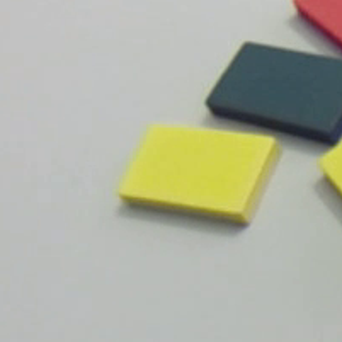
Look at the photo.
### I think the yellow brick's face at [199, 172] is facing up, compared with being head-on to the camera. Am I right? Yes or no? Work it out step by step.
Normal (right, down, forward): x=-0.51, y=-0.50, z=-0.70
Result: yes

